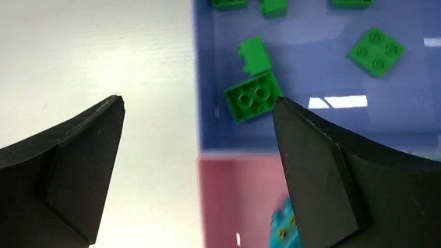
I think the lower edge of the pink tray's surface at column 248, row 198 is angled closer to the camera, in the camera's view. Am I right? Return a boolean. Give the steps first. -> Normal (right, down, forward): x=-0.18, y=0.12, z=-0.98
Result: false
